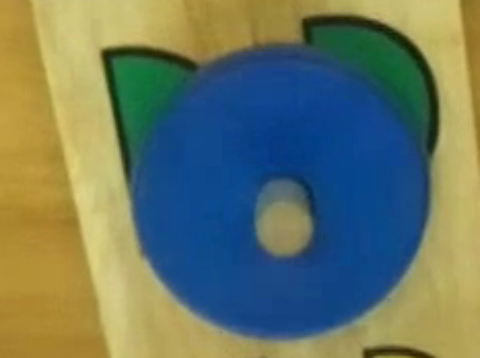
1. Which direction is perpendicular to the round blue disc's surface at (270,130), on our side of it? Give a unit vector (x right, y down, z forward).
[0.01, 0.24, -0.97]
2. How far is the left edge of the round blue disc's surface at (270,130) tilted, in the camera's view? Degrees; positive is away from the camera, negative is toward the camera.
-2
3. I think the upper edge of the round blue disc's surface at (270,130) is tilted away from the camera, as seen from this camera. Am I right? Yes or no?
no
